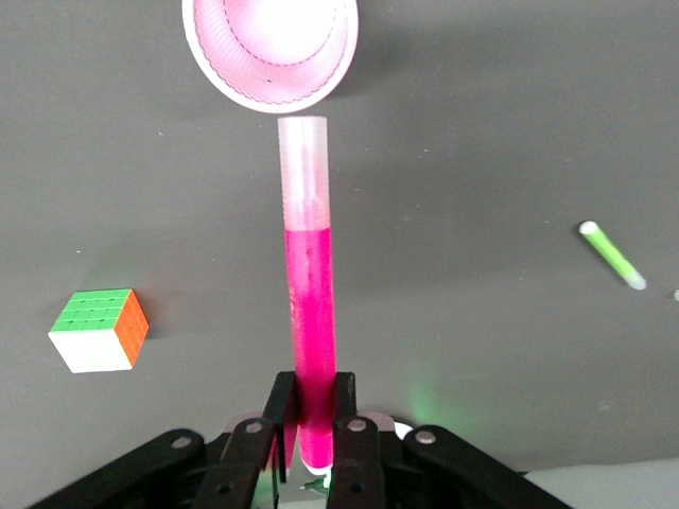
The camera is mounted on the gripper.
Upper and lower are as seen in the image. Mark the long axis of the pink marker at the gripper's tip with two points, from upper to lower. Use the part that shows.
(x=301, y=116) and (x=322, y=474)
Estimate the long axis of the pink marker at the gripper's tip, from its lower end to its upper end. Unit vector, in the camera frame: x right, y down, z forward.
(-0.04, -0.98, -0.20)
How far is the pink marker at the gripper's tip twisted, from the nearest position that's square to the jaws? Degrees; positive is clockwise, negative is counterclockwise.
-1
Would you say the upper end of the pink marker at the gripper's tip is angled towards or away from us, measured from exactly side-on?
Towards
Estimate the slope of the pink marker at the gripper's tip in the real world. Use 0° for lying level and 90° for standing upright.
25°
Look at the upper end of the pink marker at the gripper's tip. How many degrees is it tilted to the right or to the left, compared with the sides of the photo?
Left by 3°
